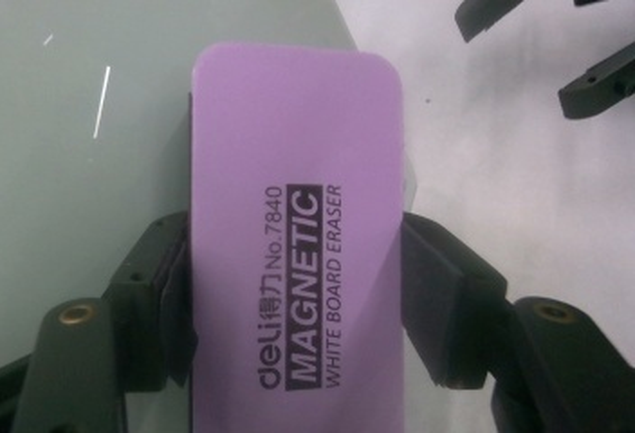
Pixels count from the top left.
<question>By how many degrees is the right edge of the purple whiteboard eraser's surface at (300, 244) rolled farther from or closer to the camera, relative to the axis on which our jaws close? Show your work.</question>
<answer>Normal (right, down, forward): [0.33, -0.05, -0.94]
Line between the fingertips: [0.99, 0.00, 0.16]
Result: 10° farther from the camera</answer>
